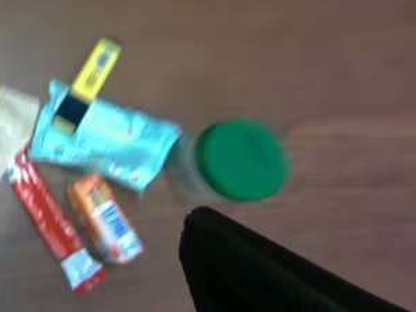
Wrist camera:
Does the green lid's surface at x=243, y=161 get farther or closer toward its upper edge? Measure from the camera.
farther

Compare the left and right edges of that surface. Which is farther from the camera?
right

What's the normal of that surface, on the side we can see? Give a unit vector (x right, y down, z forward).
x=0.42, y=-0.14, z=-0.89

